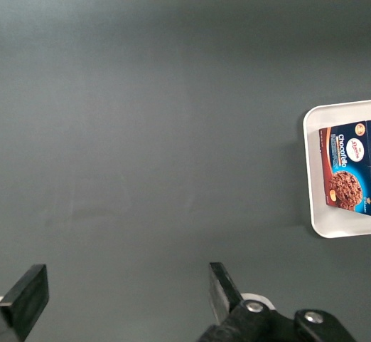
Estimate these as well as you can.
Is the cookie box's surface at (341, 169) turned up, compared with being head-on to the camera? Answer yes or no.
No
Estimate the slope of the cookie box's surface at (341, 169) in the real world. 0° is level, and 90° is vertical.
89 degrees
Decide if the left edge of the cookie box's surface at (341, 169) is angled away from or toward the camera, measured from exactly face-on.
Away from the camera
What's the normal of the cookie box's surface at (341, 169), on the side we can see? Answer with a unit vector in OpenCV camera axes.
(-0.99, 0.11, -0.12)
